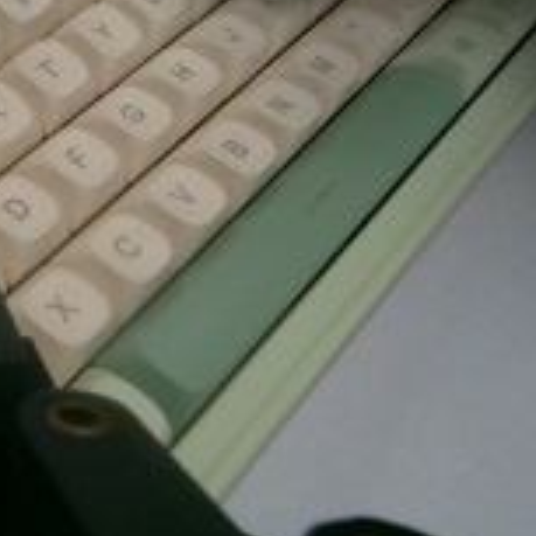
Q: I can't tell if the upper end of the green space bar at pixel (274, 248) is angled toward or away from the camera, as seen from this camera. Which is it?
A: away
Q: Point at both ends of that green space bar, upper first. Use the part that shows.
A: (439, 67) and (135, 400)
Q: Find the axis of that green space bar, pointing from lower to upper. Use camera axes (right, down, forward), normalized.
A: (0.45, -0.56, 0.69)
